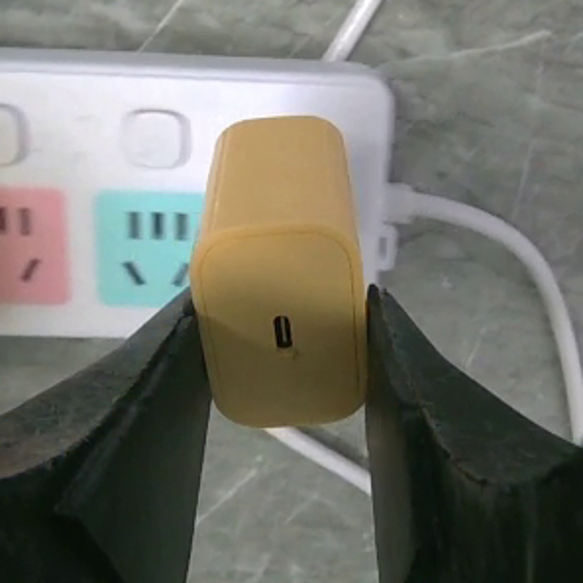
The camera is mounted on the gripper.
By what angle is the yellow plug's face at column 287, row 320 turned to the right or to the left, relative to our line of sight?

0 degrees.

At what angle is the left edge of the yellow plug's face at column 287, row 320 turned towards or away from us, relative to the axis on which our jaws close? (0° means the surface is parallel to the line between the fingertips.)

Towards by 3 degrees.

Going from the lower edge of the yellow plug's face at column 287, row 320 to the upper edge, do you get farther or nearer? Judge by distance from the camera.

Nearer.

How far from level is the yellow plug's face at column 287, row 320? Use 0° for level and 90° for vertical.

13 degrees.

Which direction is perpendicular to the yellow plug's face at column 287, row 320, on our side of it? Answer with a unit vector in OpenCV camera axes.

[0.01, 0.59, -0.81]

